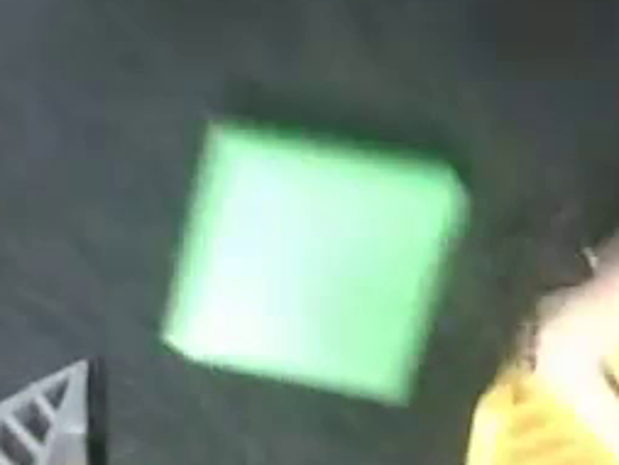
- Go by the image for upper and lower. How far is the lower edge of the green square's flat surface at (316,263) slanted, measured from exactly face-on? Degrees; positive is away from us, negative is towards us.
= 20
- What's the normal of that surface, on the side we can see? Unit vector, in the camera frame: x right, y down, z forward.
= (0.04, 0.31, -0.95)
